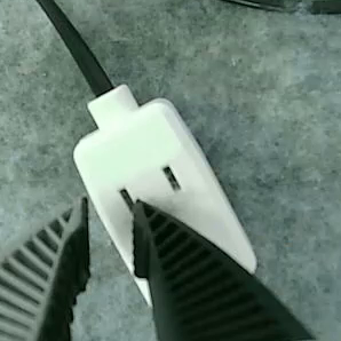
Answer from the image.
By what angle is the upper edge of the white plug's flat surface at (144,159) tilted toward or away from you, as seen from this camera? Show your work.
Normal (right, down, forward): (0.02, 0.16, -0.99)
Result: 8 degrees toward me.
